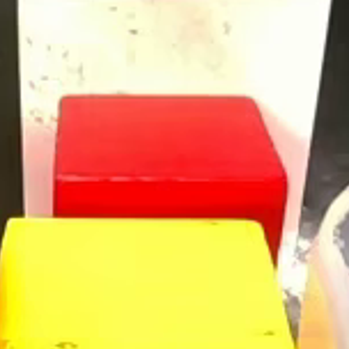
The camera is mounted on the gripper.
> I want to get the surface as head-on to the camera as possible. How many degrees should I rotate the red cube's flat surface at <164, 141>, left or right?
Turn it left by 6°
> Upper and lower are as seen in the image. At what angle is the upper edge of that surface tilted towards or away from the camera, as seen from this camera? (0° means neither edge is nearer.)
Away from the camera by 68°
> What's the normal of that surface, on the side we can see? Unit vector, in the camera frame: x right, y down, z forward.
[0.05, -0.91, -0.40]
